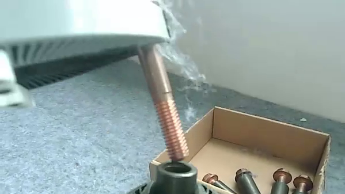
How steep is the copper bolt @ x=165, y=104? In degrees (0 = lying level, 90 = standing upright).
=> 61 deg
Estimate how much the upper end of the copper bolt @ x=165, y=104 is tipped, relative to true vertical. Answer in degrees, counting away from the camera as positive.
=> 27
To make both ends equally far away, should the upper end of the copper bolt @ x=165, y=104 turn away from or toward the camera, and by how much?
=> Turn it 1 deg toward the camera
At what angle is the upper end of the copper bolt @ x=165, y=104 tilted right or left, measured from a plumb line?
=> 14 deg left
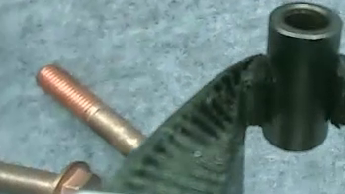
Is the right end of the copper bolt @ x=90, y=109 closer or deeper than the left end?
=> Closer
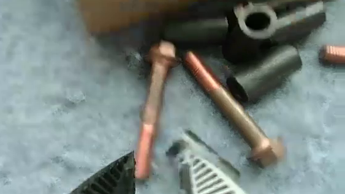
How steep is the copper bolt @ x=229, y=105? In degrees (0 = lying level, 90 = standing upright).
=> 8 deg
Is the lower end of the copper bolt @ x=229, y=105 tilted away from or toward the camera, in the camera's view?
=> Toward the camera
